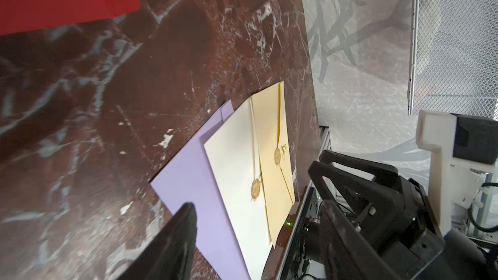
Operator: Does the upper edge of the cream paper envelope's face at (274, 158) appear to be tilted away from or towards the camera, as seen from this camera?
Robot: towards the camera
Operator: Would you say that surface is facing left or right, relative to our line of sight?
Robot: right
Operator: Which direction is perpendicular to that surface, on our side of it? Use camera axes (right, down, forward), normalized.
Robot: x=0.84, y=0.08, z=-0.53
